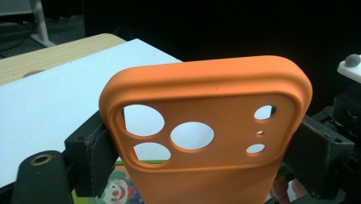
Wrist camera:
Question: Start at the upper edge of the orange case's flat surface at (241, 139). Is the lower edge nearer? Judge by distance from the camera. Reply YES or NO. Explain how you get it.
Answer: Normal (right, down, forward): x=-0.01, y=0.57, z=-0.82
Result: NO

